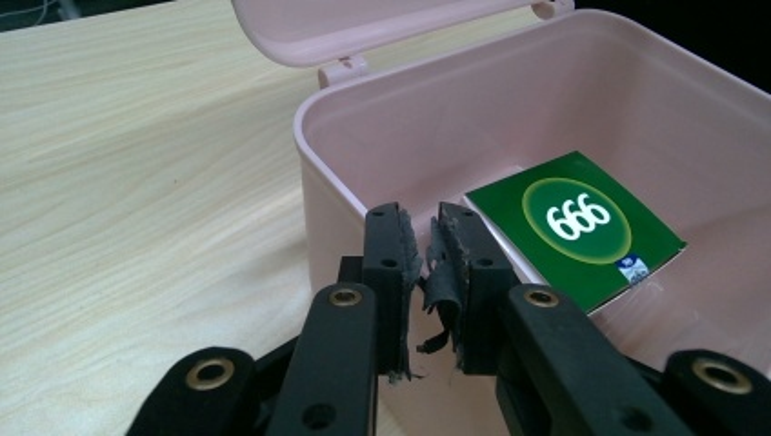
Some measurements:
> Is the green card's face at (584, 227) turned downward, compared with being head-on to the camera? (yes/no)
no
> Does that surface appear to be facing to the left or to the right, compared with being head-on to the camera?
to the right
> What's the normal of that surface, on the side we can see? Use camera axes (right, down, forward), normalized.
[0.11, -0.61, -0.79]
